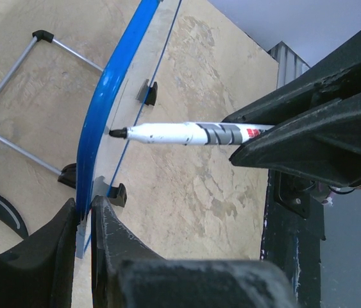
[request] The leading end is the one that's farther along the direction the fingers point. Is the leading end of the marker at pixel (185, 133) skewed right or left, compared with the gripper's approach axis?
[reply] Right
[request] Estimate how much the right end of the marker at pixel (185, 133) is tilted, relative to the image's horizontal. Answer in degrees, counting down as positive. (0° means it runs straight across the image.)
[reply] 1
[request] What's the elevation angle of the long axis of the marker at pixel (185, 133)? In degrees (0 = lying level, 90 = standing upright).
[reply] 5°
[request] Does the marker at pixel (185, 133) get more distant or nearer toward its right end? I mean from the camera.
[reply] More distant
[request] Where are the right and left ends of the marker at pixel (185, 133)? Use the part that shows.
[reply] (273, 134) and (109, 132)
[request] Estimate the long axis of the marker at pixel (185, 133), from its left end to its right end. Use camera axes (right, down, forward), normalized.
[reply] (0.80, -0.02, 0.60)
